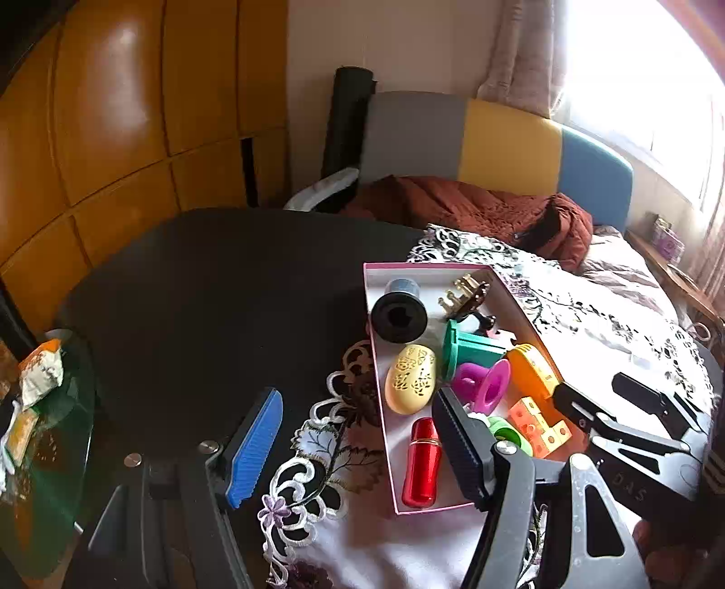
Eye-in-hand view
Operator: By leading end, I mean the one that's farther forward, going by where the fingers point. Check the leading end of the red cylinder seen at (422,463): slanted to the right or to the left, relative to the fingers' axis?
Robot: Right.
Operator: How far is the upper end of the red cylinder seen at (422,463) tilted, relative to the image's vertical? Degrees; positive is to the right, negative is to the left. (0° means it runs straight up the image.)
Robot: 6
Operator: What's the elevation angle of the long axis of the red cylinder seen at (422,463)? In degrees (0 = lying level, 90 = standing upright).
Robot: 2°.
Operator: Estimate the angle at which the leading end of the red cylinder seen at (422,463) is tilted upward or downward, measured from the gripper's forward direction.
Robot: 28° up.
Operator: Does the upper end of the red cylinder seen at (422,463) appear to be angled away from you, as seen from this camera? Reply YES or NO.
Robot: YES
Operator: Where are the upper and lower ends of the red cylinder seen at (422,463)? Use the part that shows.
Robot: (426,417) and (417,508)
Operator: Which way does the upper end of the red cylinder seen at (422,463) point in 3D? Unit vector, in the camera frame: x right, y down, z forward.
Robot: [0.18, -0.62, 0.77]
